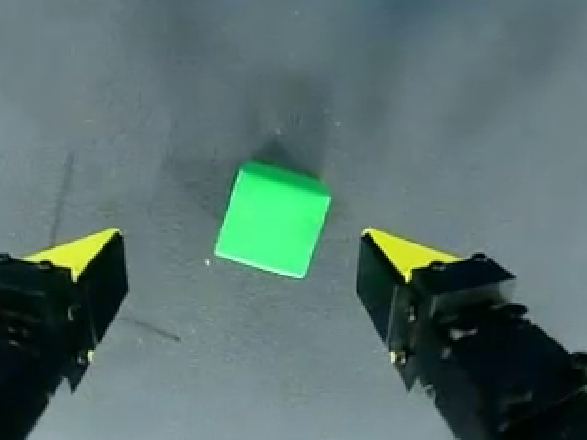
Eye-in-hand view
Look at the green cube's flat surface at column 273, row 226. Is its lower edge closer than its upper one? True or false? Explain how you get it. Normal (right, down, forward): x=0.04, y=0.25, z=-0.97
Result: False
